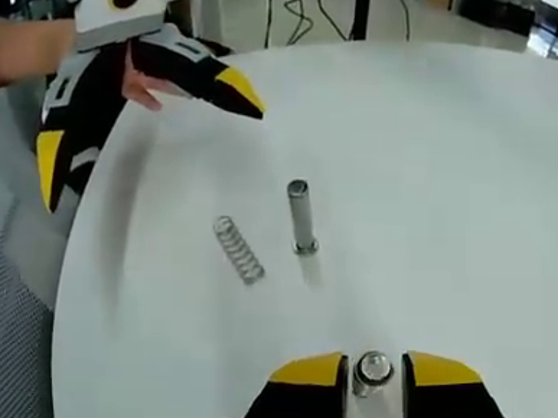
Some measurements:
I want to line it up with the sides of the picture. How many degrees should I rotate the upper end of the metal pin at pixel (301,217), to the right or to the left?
Turn it 7° right.
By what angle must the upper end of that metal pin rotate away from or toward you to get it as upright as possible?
0°.
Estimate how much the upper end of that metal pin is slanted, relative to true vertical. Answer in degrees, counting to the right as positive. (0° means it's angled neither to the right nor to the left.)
0
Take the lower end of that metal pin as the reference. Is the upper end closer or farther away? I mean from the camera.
Closer.
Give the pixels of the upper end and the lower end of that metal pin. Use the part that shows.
(297,179) and (306,255)
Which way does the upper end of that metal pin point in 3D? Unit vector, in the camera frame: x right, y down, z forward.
(-0.13, -0.65, -0.75)
